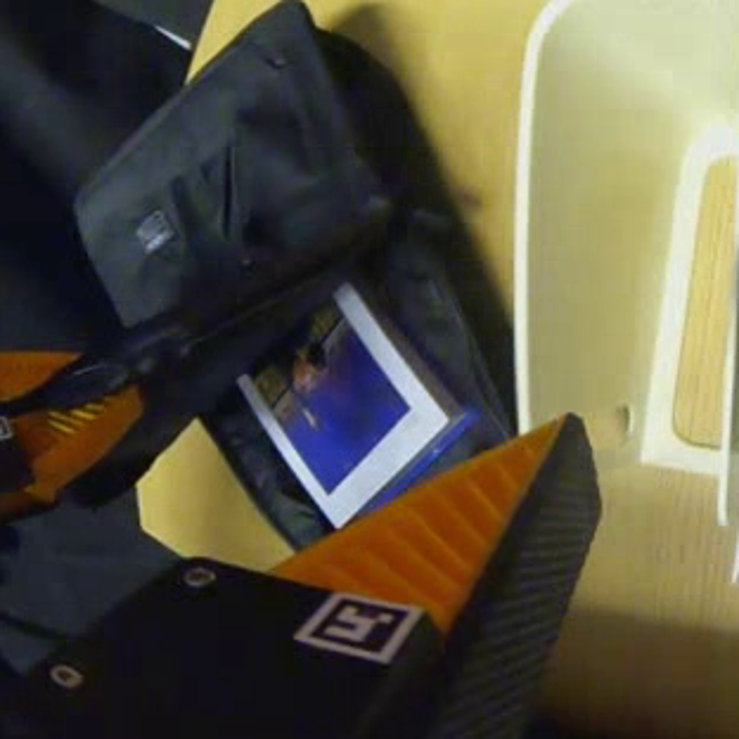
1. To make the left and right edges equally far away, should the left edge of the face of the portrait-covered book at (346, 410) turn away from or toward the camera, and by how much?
turn it 47 degrees toward the camera
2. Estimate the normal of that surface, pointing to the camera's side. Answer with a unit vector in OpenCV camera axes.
[-0.70, 0.14, -0.70]
